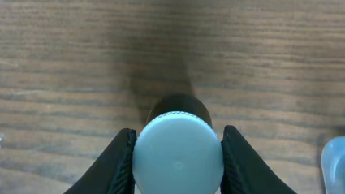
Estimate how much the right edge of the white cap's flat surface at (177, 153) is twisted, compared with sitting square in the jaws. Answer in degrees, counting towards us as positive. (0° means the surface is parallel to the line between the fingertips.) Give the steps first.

Normal (right, down, forward): x=-0.05, y=-0.05, z=-1.00
Line between the fingertips: x=1.00, y=0.01, z=0.01
Result: 3

